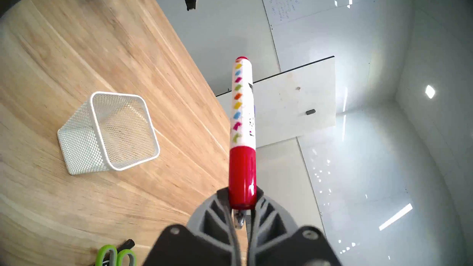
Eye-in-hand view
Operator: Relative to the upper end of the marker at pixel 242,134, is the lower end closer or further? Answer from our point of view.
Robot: Closer
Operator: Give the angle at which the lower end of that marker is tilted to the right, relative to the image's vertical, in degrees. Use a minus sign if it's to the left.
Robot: 0
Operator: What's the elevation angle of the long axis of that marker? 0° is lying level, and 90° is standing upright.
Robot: 6 deg
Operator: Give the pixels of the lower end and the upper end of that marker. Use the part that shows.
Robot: 242,210 and 242,56
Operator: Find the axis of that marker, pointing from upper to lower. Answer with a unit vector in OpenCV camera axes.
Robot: (-0.02, 0.81, -0.59)
